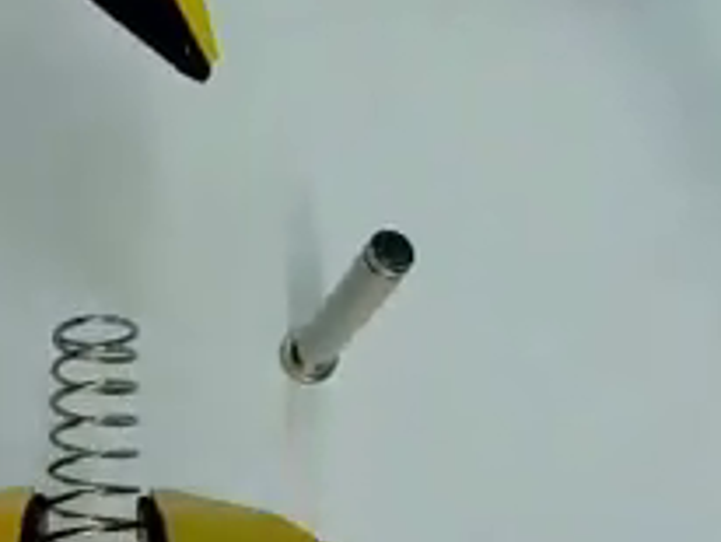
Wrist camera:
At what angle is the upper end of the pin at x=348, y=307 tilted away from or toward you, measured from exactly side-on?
56 degrees toward me
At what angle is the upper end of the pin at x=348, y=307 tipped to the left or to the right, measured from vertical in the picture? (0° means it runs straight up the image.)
39 degrees to the right
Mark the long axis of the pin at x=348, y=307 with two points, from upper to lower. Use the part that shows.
x=404, y=235 and x=290, y=377
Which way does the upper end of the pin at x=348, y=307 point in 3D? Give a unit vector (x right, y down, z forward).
x=0.37, y=-0.48, z=-0.79
